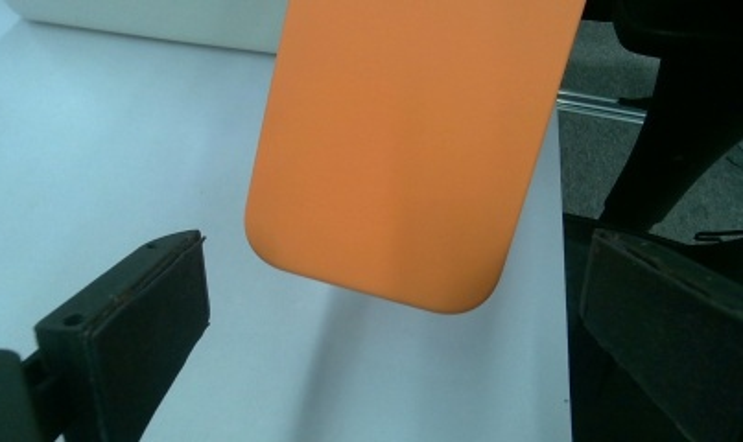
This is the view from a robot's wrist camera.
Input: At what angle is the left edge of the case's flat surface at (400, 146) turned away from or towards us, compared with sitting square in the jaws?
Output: Away by 7 degrees.
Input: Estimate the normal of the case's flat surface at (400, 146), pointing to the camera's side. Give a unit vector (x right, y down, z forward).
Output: [-0.07, 0.13, -0.99]
